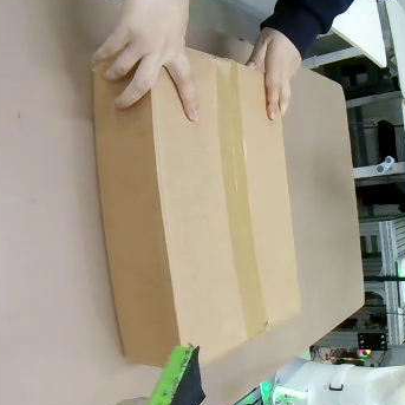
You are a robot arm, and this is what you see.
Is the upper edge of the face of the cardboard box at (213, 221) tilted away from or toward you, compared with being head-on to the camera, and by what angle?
7° away from me

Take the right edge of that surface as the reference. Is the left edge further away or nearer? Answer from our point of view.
Nearer

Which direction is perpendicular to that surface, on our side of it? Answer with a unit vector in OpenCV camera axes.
[0.74, -0.11, -0.67]

